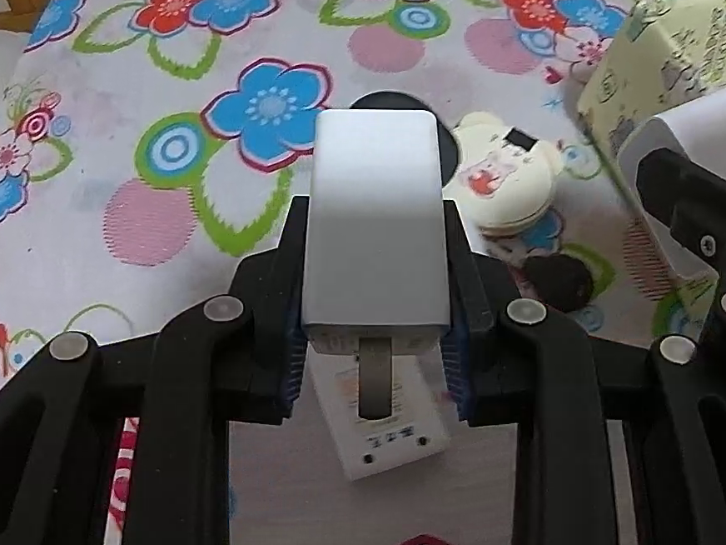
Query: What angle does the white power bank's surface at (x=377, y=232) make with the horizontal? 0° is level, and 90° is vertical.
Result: 5°
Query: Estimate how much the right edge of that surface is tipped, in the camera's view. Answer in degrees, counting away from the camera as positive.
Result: 1
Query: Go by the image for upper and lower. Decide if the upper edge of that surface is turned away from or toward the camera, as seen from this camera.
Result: away
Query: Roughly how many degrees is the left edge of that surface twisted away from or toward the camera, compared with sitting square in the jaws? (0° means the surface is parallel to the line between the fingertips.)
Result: 0°
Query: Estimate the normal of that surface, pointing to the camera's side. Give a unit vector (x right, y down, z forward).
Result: (0.00, -0.34, -0.94)
